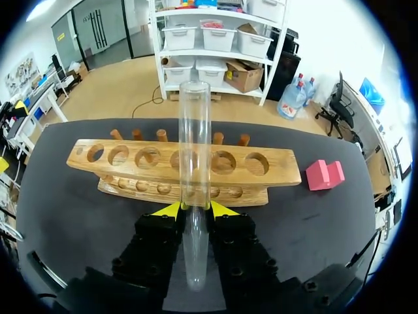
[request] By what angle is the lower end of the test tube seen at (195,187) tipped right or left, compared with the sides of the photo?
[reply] 0 deg
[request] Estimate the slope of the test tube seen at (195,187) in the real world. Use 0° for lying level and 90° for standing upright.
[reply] 27 deg
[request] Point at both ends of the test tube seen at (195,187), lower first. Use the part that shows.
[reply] (196,290) and (196,81)
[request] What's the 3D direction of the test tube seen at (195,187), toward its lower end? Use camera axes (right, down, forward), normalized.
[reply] [0.00, 1.00, -0.05]
